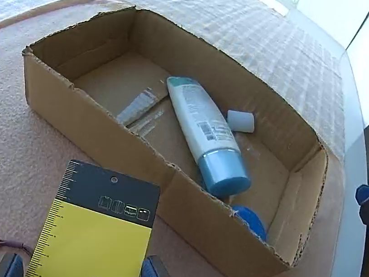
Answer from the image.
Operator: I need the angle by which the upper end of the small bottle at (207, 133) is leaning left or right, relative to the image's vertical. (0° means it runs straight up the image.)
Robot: Left by 26 degrees
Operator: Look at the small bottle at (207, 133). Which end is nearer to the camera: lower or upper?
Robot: The lower end
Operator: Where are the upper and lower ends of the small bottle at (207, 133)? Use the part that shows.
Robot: (175, 74) and (233, 195)
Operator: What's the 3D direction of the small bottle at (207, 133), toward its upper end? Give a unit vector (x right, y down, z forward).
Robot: x=-0.30, y=-0.72, z=0.62
